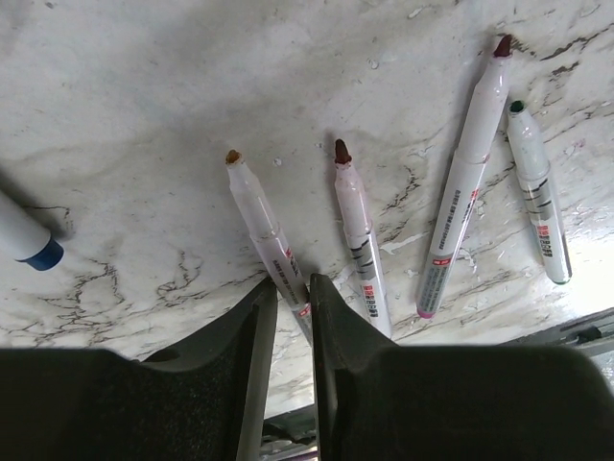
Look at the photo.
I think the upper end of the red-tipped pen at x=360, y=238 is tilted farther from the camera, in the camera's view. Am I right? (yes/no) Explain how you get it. Ends: upper x=338, y=138; lower x=383, y=339
Axis, lower to upper (right, down, forward): (-0.24, -0.62, -0.74)
Result: no
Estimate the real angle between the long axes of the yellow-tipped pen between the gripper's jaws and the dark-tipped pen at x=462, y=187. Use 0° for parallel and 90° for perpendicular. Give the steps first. Ends: upper x=227, y=151; lower x=317, y=341
Axis, lower to upper (right, down, forward): (-0.22, -0.64, -0.73)
Other ends: upper x=508, y=35; lower x=422, y=317
Other axis, lower to upper: (-0.09, -0.65, -0.75)
Result: 8°
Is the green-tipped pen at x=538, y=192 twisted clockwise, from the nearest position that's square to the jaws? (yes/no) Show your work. Ends: lower x=561, y=284; upper x=514, y=101
Axis, upper to lower (right, down, forward): (0.57, 0.46, 0.68)
Fingers: (0.00, -0.76, 0.65)
Result: no
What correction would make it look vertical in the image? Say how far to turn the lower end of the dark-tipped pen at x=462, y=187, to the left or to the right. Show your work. Ends: lower x=422, y=317; upper x=508, y=35
Result: turn it to the right by 17°
